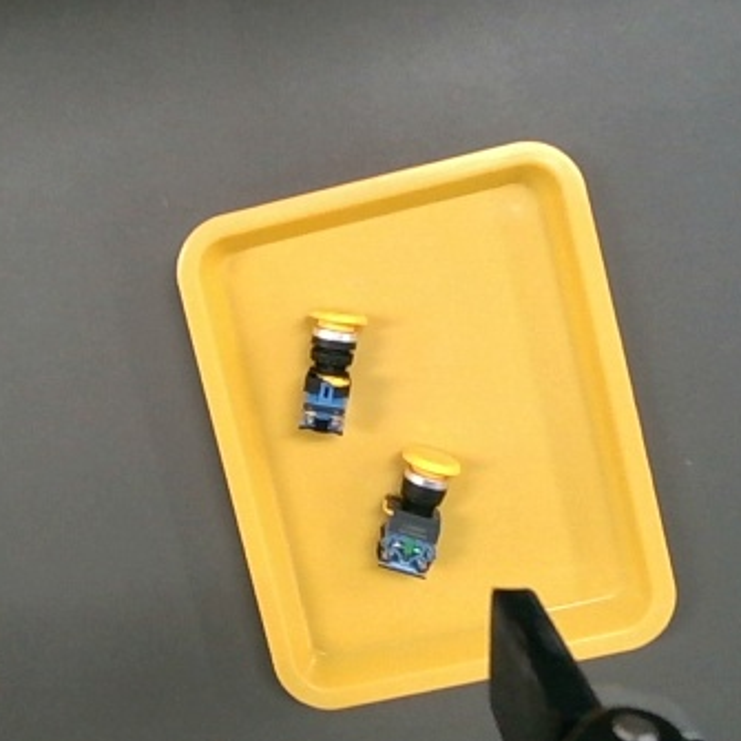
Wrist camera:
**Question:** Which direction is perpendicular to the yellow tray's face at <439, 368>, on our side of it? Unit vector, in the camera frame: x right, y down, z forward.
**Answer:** [0.02, 0.12, -0.99]

